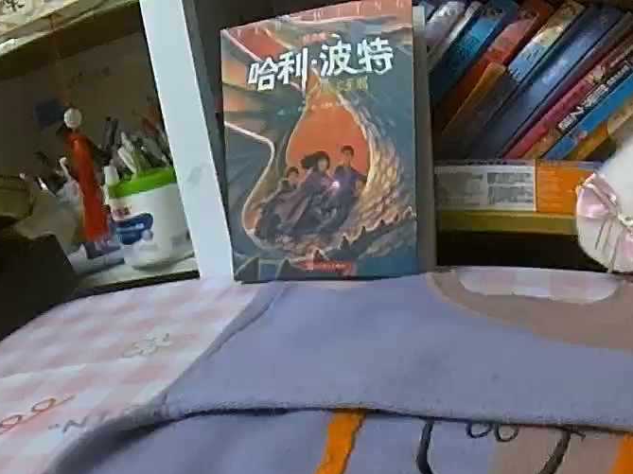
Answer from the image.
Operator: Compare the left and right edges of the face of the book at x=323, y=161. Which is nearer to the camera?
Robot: Right
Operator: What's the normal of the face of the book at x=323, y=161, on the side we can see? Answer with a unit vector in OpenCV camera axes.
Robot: [-0.51, 0.04, -0.86]
